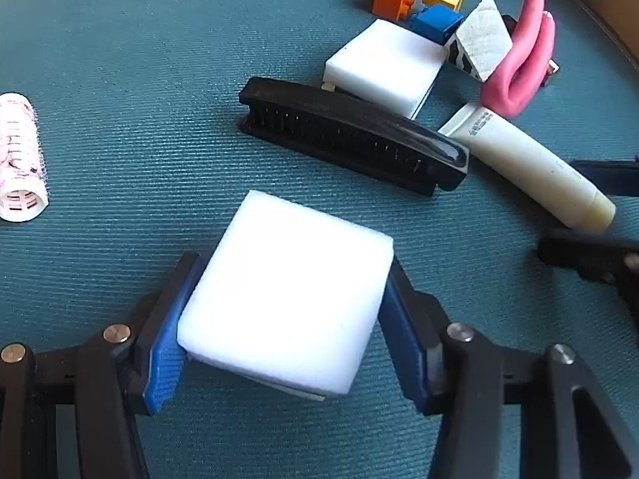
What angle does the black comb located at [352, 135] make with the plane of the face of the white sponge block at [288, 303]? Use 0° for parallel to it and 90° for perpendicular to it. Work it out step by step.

Ends: right [465, 178]; left [238, 96]
Axis, left to right (right, down, forward): (0.92, 0.38, -0.07)
Other normal: (0.16, -0.46, -0.88)
Result: 2°

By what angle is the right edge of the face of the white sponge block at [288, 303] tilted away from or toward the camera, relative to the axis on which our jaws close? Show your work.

Normal (right, down, forward): (0.16, -0.46, -0.88)
Line between the fingertips: (0.99, 0.00, 0.10)
Result: Away by 4°

